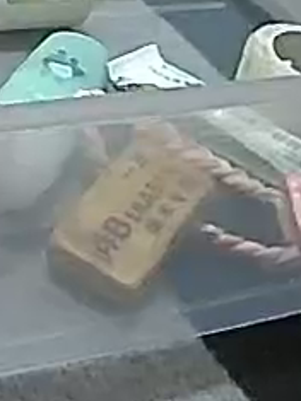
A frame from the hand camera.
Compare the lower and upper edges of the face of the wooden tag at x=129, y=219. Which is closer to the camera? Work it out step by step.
Normal (right, down, forward): (0.42, 0.67, -0.61)
Result: the upper edge

